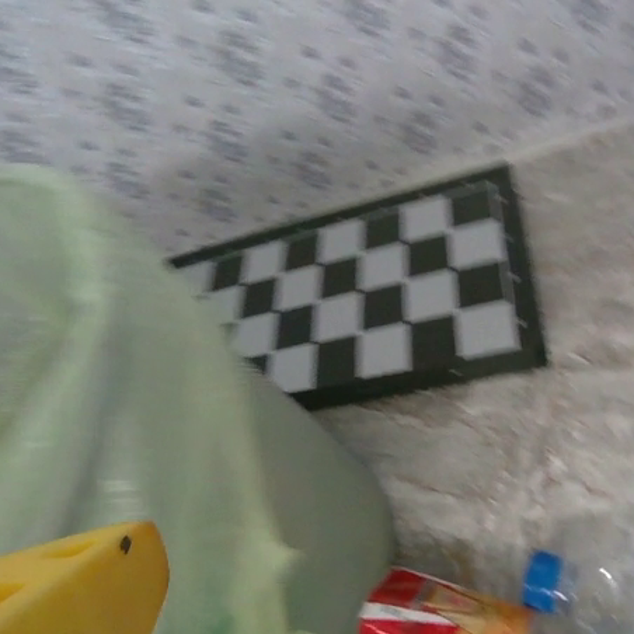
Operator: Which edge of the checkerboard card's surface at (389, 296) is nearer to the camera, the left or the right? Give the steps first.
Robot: Normal (right, down, forward): [-0.47, -0.49, -0.73]
Result: right
